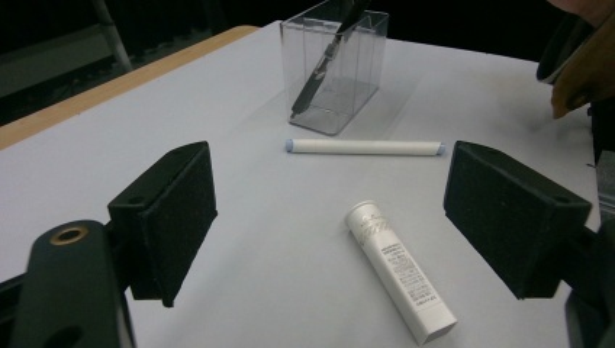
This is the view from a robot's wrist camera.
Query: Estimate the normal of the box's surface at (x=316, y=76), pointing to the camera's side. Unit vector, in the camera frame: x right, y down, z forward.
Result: (-0.43, 0.62, -0.65)
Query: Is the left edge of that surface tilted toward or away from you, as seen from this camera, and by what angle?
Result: 27 degrees away.
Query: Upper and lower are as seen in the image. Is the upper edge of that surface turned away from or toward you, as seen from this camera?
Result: Toward.
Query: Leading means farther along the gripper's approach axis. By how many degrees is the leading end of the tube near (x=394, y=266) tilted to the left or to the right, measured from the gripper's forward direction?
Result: 24 degrees left.
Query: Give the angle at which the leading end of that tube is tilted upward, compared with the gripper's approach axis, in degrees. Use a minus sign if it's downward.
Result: 26
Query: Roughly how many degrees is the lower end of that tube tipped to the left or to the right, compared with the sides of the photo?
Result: 34 degrees right.
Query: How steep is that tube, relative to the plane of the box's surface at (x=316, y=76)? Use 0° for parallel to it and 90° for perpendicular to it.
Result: 42 degrees.
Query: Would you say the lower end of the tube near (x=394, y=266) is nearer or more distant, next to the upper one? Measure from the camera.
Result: Nearer.
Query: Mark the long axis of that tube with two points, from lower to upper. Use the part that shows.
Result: (x=440, y=334) and (x=355, y=207)
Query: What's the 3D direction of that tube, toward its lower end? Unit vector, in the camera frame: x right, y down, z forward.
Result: (0.38, 0.64, -0.67)
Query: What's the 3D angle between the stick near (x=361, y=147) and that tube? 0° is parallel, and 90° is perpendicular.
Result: 63 degrees.
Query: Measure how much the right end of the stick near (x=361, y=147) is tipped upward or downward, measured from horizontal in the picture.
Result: 2 degrees down.
